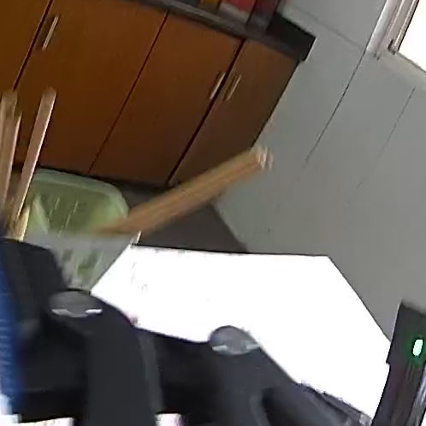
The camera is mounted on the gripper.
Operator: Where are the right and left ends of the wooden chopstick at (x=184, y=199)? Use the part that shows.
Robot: (x=268, y=153) and (x=97, y=240)
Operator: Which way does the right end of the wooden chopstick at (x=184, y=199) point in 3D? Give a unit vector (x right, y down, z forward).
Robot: [0.87, -0.39, -0.31]
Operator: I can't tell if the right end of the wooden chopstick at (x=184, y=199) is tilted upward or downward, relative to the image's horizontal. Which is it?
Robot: upward
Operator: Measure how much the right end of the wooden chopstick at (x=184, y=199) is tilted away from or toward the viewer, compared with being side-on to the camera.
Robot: 21° toward the viewer
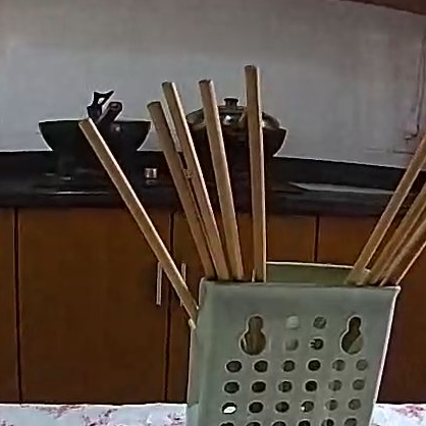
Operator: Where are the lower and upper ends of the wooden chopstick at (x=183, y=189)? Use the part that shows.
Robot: (x=211, y=278) and (x=153, y=101)
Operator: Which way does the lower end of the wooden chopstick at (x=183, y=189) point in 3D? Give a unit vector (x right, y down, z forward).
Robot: [0.25, 0.87, 0.42]
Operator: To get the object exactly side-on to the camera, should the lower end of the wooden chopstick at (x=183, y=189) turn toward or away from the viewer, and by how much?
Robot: turn it 23° toward the viewer
